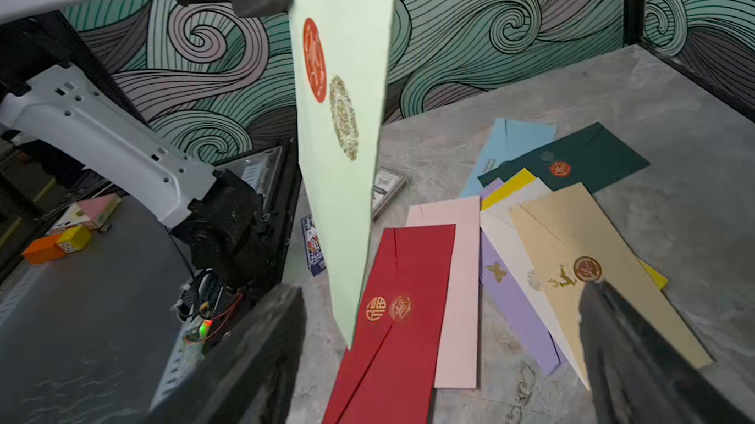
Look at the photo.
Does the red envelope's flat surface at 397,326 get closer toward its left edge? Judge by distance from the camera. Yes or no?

No

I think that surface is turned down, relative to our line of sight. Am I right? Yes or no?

No

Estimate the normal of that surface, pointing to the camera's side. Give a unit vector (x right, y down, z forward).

(-0.36, -0.65, -0.67)

